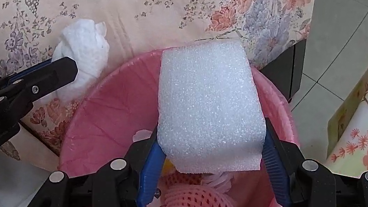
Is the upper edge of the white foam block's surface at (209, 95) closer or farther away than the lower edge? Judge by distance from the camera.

Farther away

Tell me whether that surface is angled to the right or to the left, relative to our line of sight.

Left

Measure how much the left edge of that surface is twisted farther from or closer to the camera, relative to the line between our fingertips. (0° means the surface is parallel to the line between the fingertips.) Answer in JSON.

{"direction": "farther", "degrees": 7}

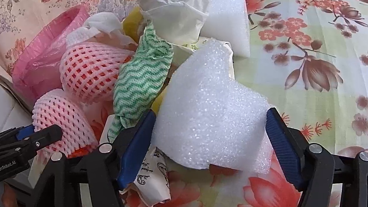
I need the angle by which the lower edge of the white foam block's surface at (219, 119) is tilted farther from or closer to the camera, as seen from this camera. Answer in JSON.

{"direction": "closer", "degrees": 3}

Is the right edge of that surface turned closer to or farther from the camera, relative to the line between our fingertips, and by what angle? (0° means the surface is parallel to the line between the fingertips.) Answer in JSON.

{"direction": "farther", "degrees": 26}

